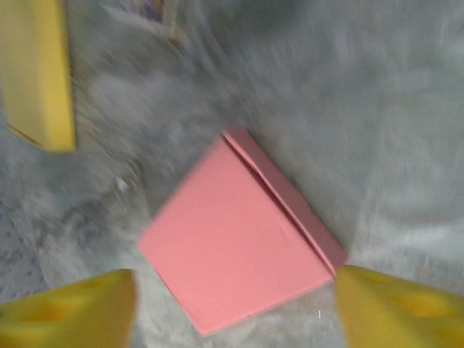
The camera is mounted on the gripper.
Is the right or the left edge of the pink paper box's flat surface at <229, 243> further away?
the left edge
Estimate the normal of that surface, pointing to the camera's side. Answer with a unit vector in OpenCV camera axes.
x=-0.56, y=0.30, z=-0.77
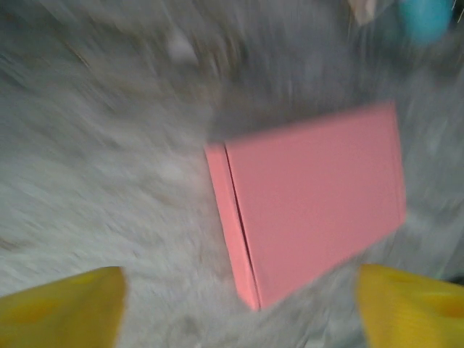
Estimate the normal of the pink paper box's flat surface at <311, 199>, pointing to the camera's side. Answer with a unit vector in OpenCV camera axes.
x=0.48, y=0.06, z=-0.88
